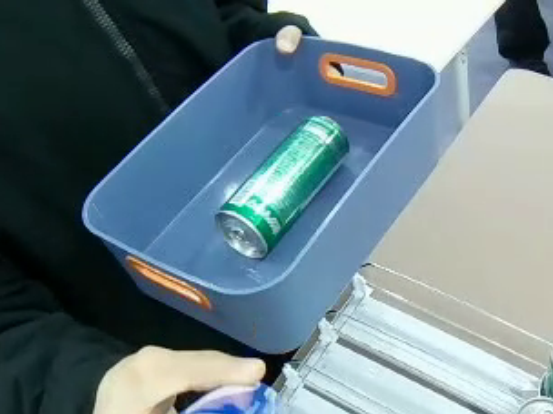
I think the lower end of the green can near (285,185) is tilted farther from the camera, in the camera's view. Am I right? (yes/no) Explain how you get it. Ends: lower (231,246); upper (340,125)
Axis, upper to lower (right, down, forward): (-0.58, 0.67, -0.47)
Result: No.
